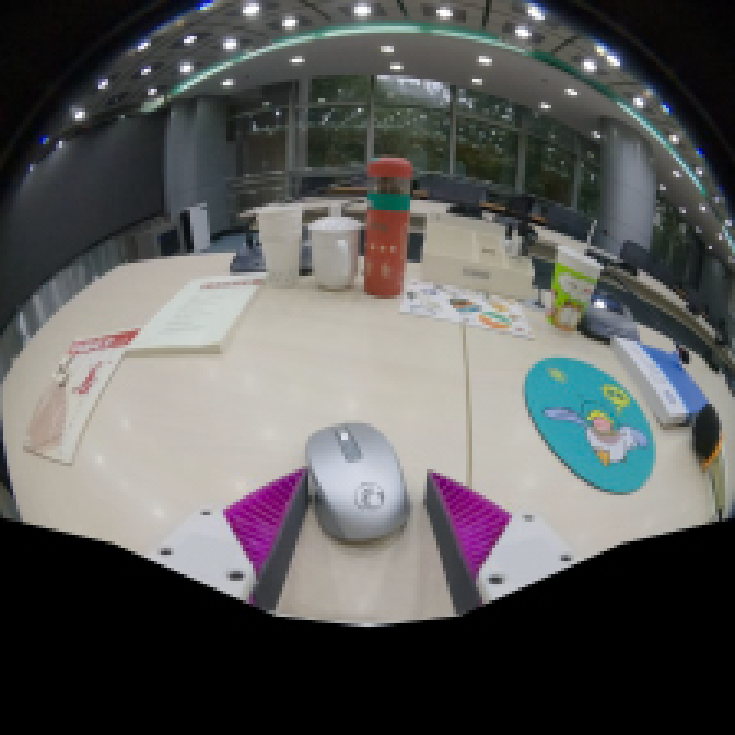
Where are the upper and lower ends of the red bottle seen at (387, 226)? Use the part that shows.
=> (391, 158) and (382, 296)
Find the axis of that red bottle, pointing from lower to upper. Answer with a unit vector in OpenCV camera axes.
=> [0.04, -0.81, -0.58]
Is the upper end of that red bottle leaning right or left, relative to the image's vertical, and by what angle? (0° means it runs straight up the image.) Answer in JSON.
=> {"direction": "right", "degrees": 4}
